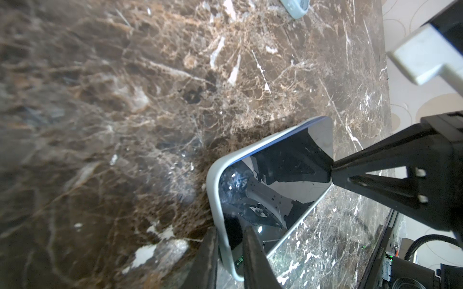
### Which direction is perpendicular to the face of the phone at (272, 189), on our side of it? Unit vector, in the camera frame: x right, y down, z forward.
[0.59, 0.00, -0.81]

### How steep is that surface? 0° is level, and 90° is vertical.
2°

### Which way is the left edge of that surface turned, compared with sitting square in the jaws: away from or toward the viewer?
toward the viewer

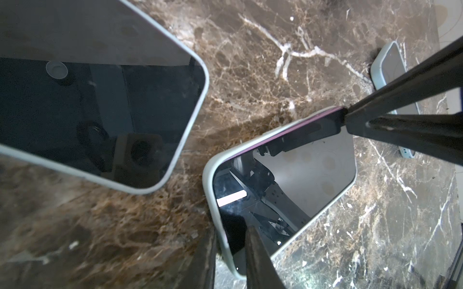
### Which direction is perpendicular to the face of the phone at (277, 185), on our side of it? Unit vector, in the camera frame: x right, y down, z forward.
[0.49, -0.01, -0.87]

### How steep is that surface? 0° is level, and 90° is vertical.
2°

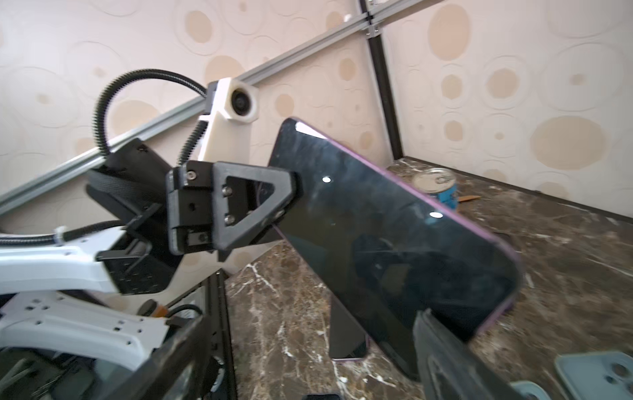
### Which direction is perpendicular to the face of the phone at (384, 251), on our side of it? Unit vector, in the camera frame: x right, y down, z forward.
[-0.70, 0.04, -0.71]

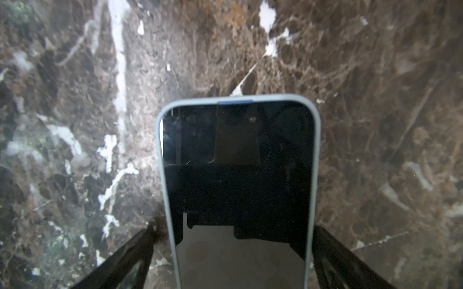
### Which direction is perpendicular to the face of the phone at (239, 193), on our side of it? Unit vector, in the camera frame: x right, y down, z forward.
[-0.01, 0.24, -0.97]

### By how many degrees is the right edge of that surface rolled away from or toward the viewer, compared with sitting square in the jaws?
1° toward the viewer

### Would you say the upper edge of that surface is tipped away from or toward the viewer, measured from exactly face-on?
toward the viewer

